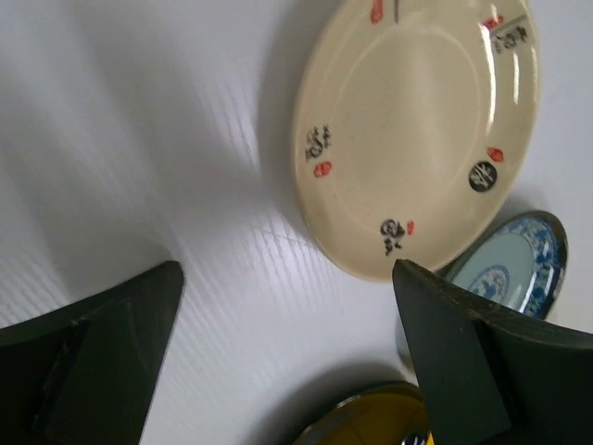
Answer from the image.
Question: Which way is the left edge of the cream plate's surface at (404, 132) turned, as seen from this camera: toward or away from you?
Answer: Toward me

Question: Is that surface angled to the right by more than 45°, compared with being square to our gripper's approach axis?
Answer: No

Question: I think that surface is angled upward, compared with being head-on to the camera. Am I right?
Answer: No

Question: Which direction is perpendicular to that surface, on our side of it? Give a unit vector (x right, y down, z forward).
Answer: x=0.45, y=0.32, z=-0.83

